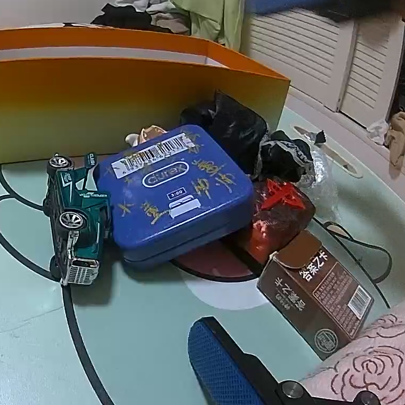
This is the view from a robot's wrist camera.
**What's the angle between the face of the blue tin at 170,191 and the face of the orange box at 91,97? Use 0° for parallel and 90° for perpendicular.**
87 degrees

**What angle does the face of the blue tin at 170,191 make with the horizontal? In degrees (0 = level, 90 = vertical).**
25 degrees

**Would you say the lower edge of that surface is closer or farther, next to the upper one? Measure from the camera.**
closer

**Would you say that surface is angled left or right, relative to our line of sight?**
left

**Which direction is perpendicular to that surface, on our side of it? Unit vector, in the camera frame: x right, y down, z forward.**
x=-0.09, y=-0.68, z=-0.73

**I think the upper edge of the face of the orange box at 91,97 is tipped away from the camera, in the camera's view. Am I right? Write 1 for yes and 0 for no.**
0

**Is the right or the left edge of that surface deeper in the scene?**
right

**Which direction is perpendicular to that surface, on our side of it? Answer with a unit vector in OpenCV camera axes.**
x=0.49, y=0.65, z=-0.58

